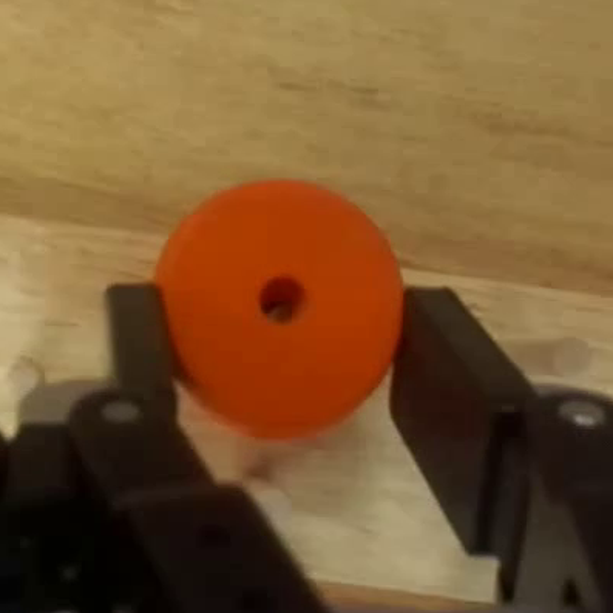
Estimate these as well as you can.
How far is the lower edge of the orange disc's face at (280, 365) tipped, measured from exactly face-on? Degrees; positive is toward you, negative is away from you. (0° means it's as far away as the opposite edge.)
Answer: 2
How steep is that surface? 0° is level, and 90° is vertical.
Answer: 4°.
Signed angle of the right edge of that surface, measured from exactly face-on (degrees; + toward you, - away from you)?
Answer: -7
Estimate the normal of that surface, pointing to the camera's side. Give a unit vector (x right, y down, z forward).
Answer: x=0.15, y=-0.08, z=-0.99
